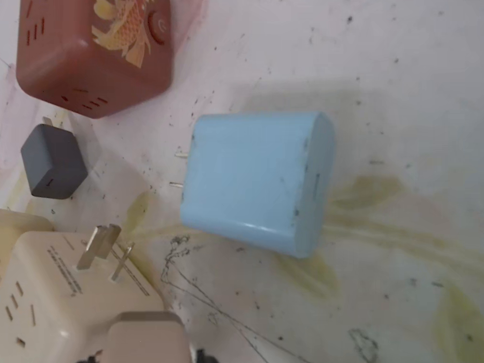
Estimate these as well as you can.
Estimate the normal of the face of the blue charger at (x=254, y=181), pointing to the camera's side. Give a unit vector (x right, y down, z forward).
[-0.43, -0.14, -0.89]
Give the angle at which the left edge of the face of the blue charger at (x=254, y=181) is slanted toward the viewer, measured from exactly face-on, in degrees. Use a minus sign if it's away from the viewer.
-24
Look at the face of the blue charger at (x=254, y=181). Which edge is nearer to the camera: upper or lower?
Lower
